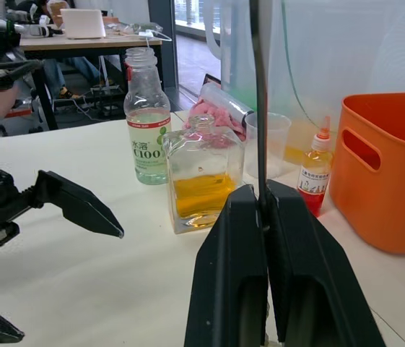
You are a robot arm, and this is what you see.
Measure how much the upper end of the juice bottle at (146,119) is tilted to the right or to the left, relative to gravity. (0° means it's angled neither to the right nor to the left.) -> Right by 2°
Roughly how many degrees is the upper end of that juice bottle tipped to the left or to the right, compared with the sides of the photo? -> Left by 4°
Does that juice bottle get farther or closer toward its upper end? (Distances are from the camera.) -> Closer
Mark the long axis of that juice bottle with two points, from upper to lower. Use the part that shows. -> (142,47) and (151,184)
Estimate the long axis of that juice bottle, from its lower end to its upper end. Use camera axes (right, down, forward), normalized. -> [0.00, -0.94, -0.35]
